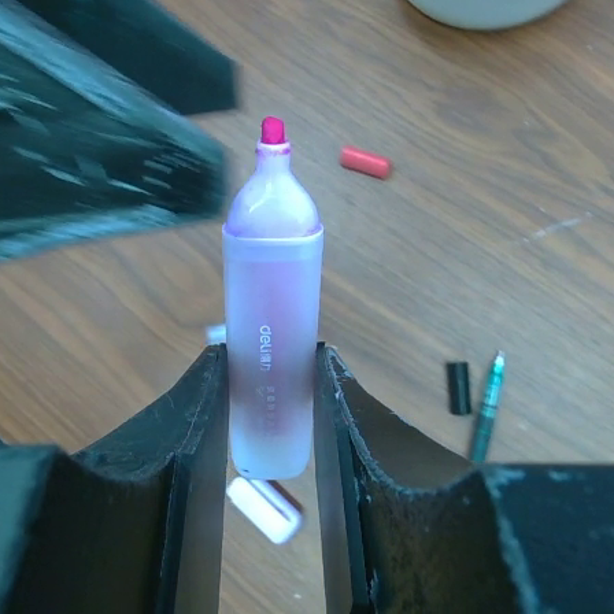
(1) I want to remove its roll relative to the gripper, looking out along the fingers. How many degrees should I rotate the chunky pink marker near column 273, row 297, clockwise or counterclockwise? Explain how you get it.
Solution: Ends: upper column 277, row 117; lower column 270, row 479
Axis, lower to upper (right, down, forward): x=0.05, y=-0.89, z=-0.46
Fingers: x=-0.03, y=-0.78, z=0.62
Result: Turn it counterclockwise by 1°
